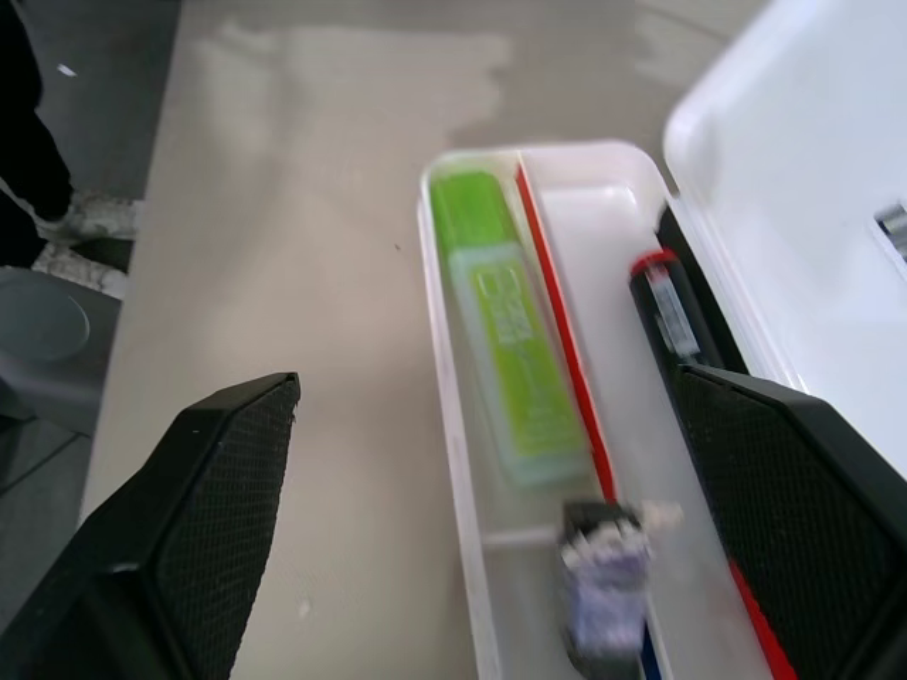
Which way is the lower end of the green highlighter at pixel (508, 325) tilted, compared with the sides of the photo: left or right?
right

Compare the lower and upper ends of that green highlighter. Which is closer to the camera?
the lower end

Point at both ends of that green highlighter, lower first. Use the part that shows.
(550, 482) and (466, 169)

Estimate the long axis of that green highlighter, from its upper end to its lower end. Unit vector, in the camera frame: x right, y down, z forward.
[0.19, 0.88, -0.43]

